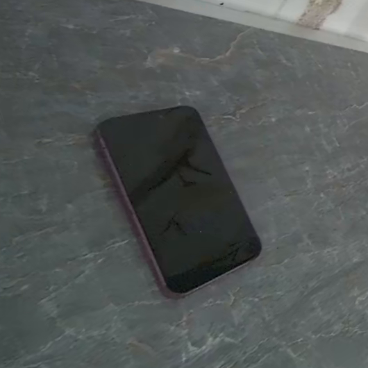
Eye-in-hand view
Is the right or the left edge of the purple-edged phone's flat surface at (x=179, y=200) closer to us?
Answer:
left
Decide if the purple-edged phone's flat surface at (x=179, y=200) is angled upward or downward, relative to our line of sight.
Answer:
up
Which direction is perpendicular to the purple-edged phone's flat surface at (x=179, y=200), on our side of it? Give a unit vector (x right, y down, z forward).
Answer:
x=0.36, y=-0.43, z=-0.83
